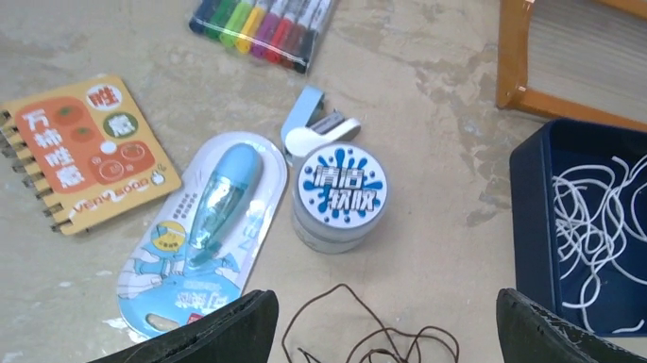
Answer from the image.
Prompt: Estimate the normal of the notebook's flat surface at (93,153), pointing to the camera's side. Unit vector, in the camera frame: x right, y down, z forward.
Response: [0.12, -0.38, -0.92]

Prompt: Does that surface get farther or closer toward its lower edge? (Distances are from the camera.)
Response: Closer.

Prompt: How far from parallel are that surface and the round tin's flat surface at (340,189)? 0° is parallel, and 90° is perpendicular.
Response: 3°.

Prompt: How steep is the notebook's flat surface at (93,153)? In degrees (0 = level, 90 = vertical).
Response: 3°.

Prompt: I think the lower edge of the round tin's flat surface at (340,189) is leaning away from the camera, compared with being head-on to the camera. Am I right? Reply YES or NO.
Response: NO

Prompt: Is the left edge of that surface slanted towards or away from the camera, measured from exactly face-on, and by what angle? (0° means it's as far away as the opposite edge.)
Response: 7° towards.

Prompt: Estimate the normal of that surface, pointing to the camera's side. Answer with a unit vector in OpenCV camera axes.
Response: [0.08, -0.35, -0.93]

